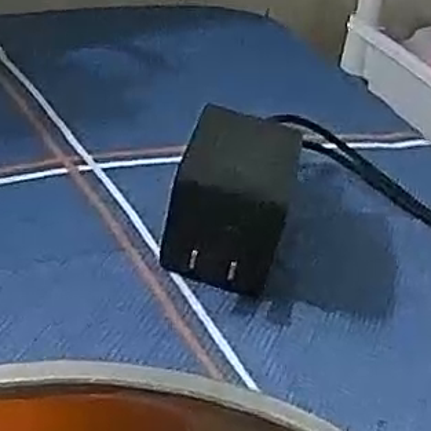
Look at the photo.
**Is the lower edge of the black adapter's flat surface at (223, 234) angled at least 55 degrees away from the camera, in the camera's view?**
no

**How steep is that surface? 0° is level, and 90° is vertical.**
88 degrees

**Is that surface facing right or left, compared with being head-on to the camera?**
left

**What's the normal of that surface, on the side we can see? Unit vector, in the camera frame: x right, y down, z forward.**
(-0.14, 0.49, -0.86)

